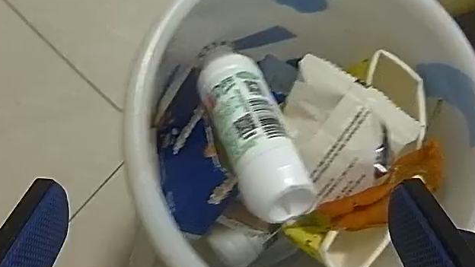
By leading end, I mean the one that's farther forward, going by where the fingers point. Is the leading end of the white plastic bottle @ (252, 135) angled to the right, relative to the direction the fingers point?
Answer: no
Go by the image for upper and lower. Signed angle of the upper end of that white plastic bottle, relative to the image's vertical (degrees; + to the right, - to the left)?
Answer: -23
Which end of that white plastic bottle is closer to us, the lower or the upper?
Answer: lower
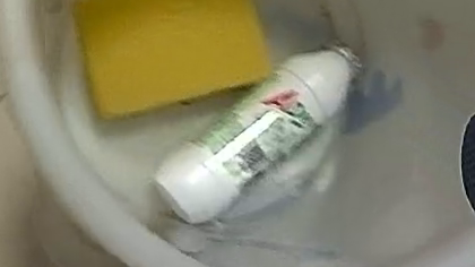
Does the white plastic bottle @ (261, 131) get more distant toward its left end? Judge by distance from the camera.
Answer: no
